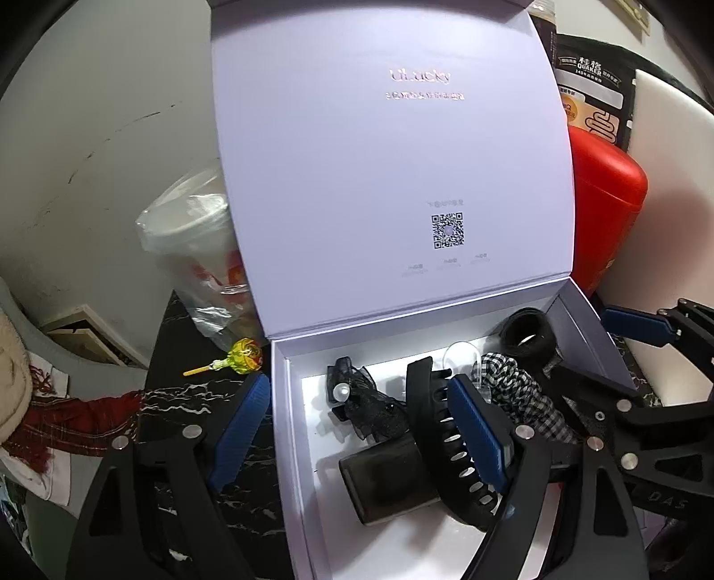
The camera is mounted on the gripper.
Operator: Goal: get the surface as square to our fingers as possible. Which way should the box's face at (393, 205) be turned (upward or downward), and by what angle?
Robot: turn it 7° up
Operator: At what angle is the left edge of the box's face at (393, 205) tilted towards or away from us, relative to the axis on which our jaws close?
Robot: 5° towards
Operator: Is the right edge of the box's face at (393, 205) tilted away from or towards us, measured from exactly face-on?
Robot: away
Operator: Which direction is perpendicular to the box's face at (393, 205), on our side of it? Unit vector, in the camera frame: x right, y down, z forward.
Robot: [0.11, 0.34, -0.93]
